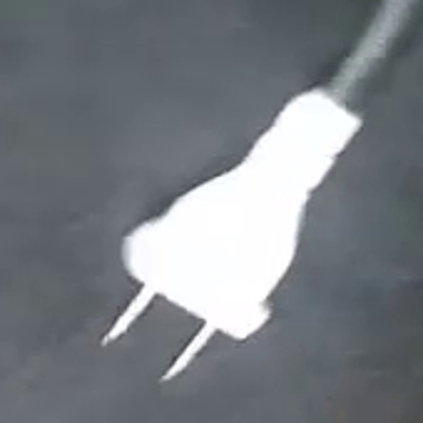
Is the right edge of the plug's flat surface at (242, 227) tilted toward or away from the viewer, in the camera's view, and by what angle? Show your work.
Normal (right, down, forward): (0.06, 0.44, -0.89)
Result: away from the viewer by 6 degrees

